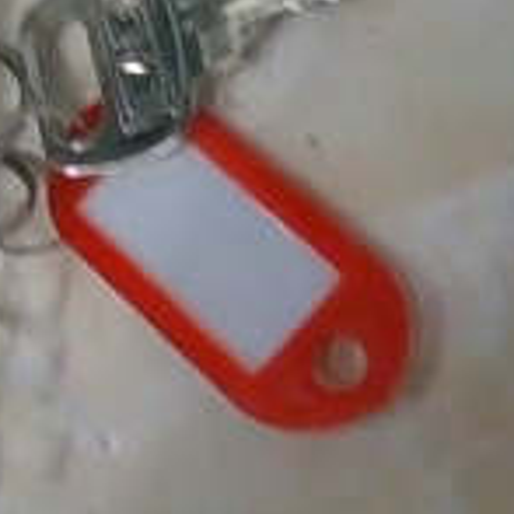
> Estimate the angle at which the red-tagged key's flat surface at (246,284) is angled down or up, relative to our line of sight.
up by 3 deg
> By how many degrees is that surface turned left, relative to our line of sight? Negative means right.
19
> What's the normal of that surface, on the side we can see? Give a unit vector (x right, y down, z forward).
x=-0.33, y=-0.07, z=-0.94
